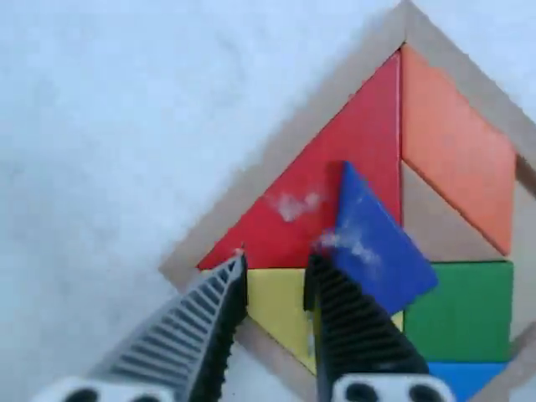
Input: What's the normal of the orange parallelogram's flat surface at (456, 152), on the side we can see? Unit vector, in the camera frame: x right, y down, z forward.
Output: x=-0.03, y=0.21, z=-0.98
